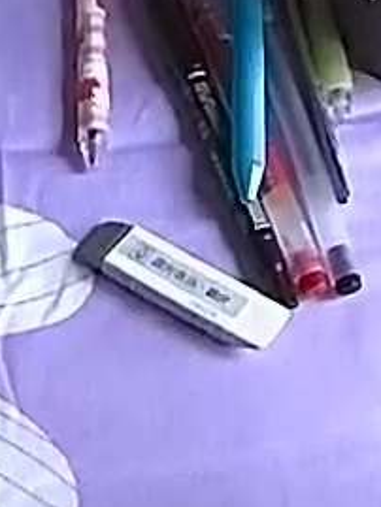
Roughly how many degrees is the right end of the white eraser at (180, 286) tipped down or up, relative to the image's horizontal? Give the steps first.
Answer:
Ends: right (278, 335); left (84, 233)
Result: down by 28 deg
